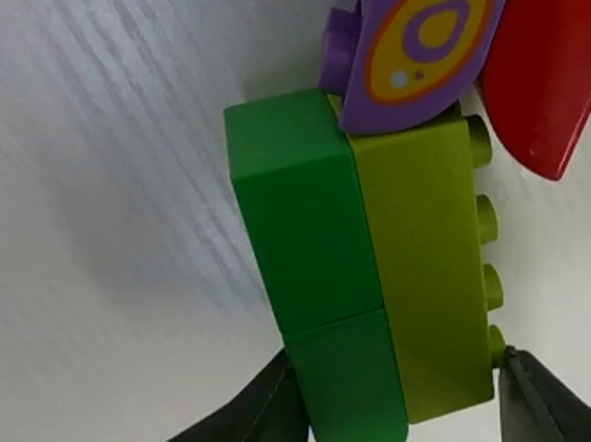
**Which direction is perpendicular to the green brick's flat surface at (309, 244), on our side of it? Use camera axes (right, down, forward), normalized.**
(0.09, 0.50, -0.86)

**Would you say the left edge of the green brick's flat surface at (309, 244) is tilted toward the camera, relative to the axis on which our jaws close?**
Yes

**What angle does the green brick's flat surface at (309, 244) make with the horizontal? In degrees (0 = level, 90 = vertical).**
9 degrees

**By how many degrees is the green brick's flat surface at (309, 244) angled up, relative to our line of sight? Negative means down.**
-32

